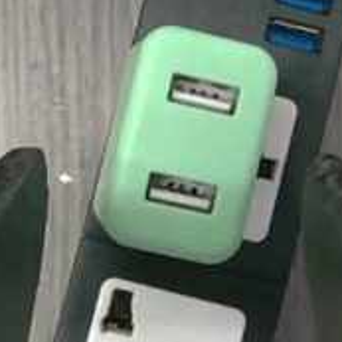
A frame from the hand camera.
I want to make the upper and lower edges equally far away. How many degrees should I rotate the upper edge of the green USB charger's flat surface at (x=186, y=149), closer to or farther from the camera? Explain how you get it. Normal (right, down, forward): [0.07, 0.05, -1.00]
Result: turn it 1 degree farther from the camera
